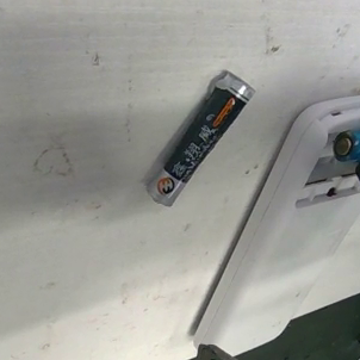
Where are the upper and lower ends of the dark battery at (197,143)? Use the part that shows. (241,79) and (156,201)
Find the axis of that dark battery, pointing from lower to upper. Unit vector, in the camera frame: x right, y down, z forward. (0.56, -0.80, -0.20)
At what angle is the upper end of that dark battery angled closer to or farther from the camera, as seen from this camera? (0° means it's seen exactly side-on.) 8 deg closer to the camera
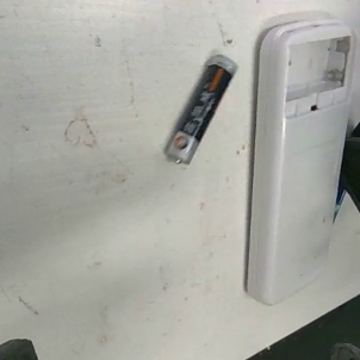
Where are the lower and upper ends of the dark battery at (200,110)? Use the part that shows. (175,161) and (226,57)
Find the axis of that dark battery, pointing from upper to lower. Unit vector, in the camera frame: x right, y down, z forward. (-0.45, 0.89, -0.01)
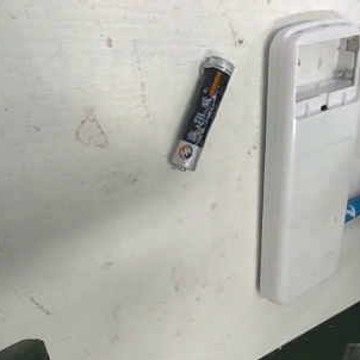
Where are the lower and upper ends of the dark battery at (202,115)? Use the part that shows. (181,170) and (223,58)
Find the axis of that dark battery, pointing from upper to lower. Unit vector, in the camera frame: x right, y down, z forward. (-0.36, 0.93, 0.06)
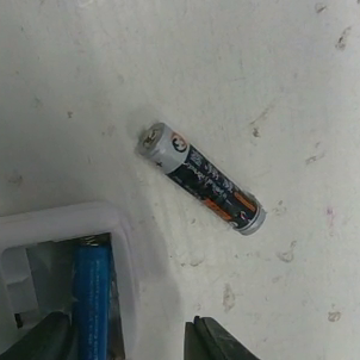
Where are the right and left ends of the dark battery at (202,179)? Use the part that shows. (259,227) and (144,130)
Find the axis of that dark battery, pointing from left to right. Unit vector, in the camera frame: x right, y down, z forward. (0.69, 0.56, 0.45)
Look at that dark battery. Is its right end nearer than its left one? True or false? false
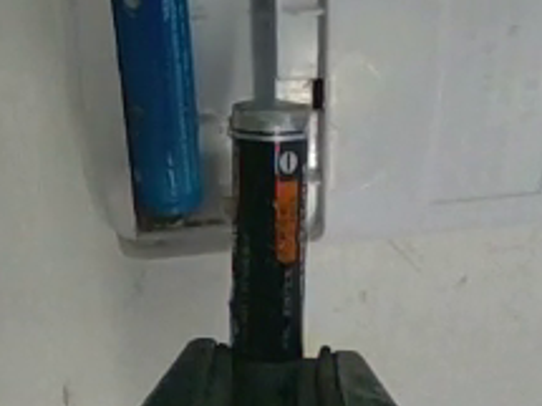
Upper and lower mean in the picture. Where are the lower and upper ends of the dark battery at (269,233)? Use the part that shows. (265,363) and (274,102)
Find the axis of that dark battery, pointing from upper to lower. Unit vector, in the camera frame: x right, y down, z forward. (-0.03, 0.95, 0.31)
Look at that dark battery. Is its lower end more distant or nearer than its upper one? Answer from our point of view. more distant
